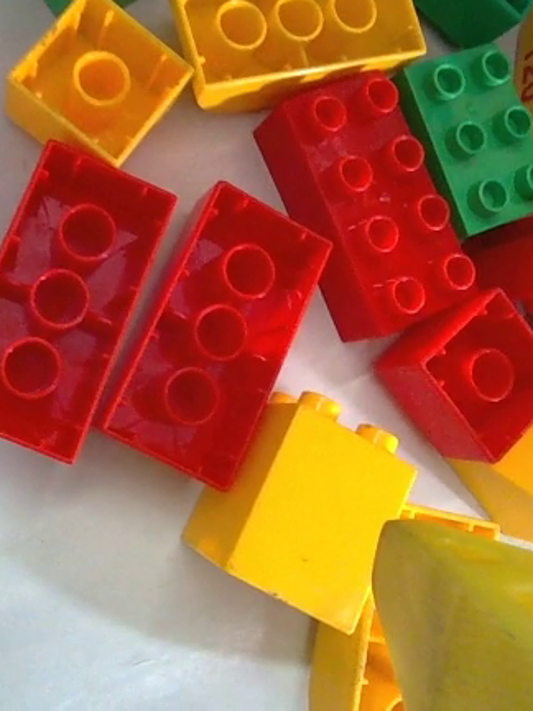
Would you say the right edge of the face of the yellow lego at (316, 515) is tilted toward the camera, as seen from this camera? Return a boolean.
false
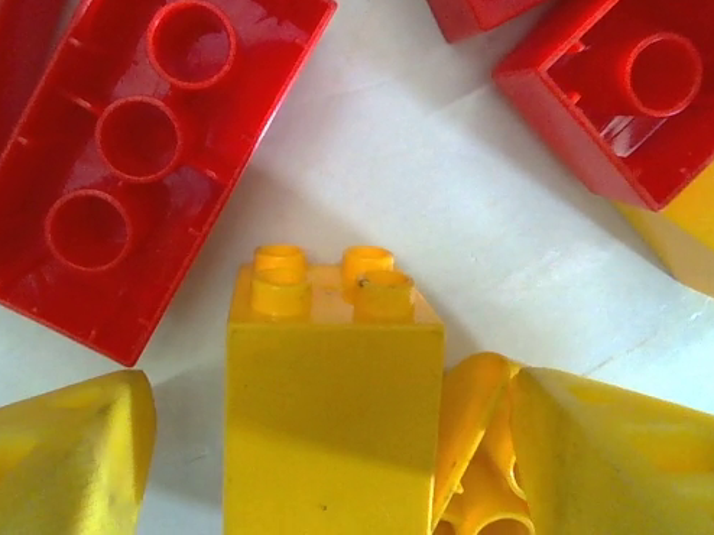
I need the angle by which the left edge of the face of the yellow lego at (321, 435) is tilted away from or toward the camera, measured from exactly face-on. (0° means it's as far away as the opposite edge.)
6° toward the camera
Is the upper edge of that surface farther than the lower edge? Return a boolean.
false
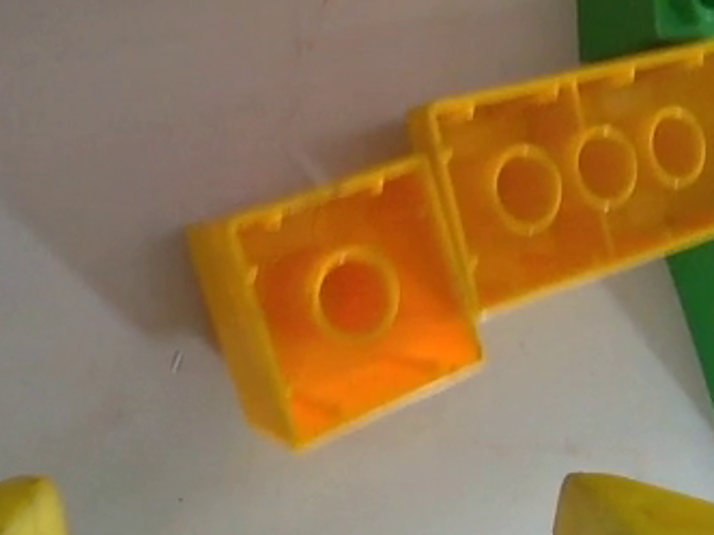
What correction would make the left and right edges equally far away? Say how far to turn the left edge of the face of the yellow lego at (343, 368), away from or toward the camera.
turn it 25° away from the camera
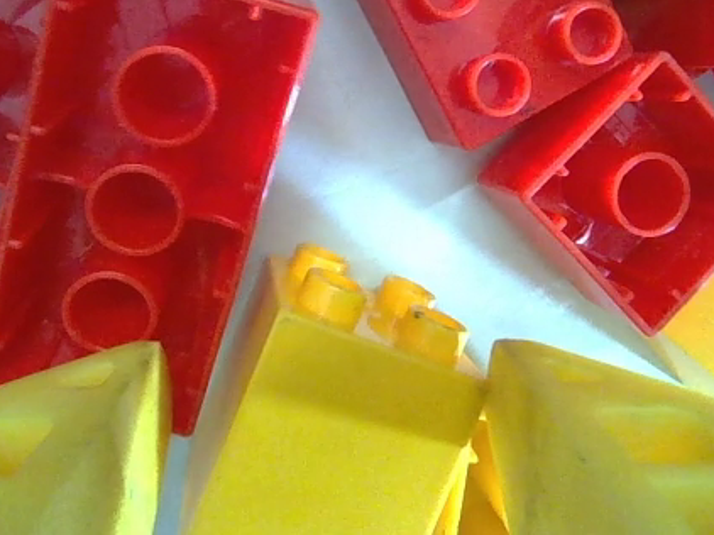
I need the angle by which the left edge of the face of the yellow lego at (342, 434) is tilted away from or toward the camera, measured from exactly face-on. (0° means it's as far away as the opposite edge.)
8° toward the camera
